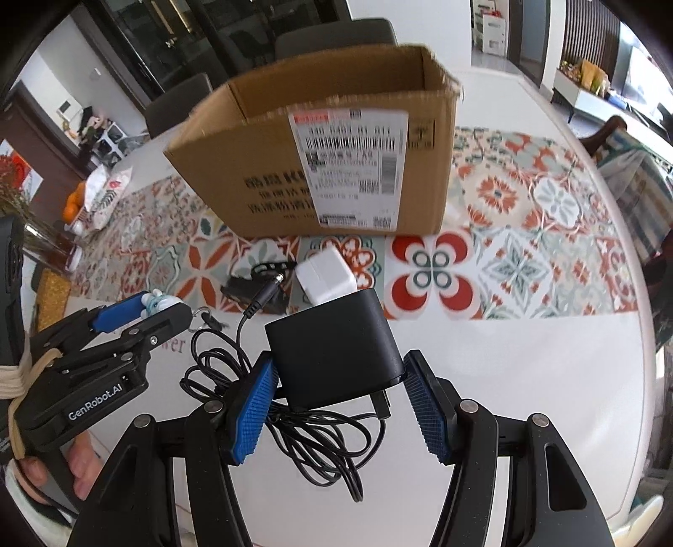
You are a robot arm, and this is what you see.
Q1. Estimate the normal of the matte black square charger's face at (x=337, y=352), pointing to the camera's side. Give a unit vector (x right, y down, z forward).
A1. (-0.12, -0.35, -0.93)

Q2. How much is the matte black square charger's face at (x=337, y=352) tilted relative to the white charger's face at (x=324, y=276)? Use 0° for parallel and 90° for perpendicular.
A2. 5°

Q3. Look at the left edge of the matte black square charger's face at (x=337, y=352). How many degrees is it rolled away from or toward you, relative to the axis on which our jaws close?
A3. Away from me by 6°

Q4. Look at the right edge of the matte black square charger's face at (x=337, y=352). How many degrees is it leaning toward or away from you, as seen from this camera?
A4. Toward me by 7°

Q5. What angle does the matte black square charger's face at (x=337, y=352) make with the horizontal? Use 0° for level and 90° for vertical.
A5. 8°

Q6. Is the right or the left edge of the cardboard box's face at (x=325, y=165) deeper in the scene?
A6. The left edge

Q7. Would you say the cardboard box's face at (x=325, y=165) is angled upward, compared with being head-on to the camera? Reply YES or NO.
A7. NO

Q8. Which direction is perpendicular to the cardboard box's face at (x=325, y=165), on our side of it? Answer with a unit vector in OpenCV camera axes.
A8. (-0.14, 0.90, -0.41)

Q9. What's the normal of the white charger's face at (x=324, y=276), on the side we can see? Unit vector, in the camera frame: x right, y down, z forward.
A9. (-0.19, -0.39, -0.90)

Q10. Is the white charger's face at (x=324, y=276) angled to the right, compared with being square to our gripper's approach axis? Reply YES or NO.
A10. NO

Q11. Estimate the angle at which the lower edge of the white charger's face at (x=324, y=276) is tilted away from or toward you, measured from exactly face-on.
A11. Toward me by 23°

